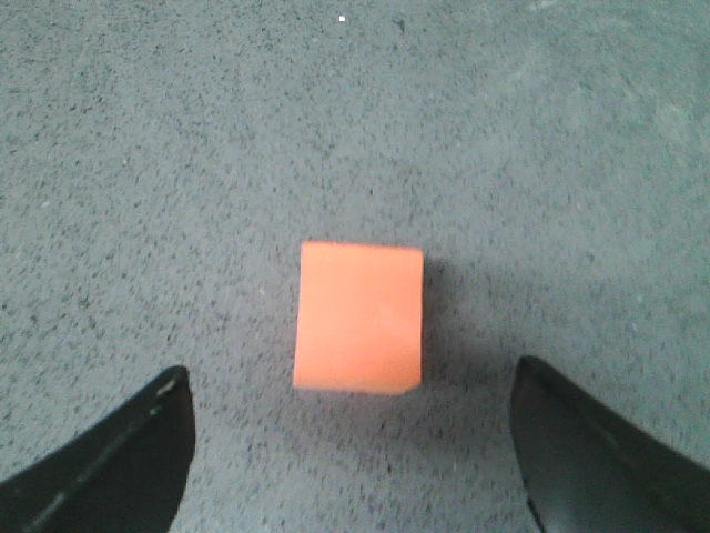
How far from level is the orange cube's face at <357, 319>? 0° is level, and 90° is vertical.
1 degree
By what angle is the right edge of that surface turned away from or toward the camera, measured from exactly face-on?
away by 7 degrees
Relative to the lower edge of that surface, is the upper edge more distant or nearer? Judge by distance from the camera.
more distant
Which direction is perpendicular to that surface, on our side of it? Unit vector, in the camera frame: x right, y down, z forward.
x=0.12, y=-0.31, z=-0.94
